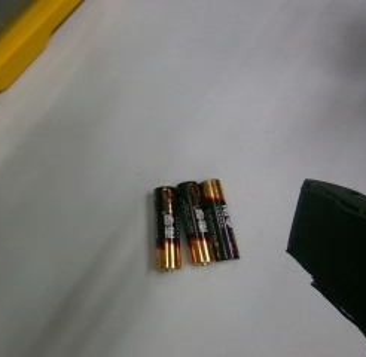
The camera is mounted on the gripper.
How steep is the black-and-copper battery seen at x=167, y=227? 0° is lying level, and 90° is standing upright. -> 3°
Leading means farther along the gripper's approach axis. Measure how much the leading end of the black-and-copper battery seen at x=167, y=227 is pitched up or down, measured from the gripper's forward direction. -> 54° up
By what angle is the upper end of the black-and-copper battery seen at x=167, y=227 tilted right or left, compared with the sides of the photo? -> 2° left
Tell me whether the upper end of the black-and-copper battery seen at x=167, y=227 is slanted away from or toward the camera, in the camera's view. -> Away
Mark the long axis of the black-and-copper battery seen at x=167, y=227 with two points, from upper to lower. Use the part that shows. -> x=165, y=186 and x=169, y=270
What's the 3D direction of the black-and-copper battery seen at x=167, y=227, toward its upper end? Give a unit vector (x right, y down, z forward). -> [-0.06, -0.95, 0.29]
